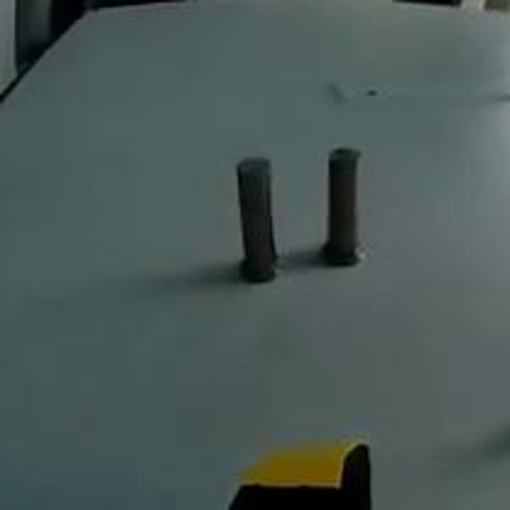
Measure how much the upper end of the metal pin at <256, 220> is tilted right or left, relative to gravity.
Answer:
Right by 1 deg
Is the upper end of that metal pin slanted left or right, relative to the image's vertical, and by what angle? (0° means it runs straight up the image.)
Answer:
Left by 3 deg
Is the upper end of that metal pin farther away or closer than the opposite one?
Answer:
Closer
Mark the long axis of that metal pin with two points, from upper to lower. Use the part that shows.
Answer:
<254, 158> and <261, 283>
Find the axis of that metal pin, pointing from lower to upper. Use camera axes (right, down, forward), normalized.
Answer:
(-0.08, -0.82, -0.57)
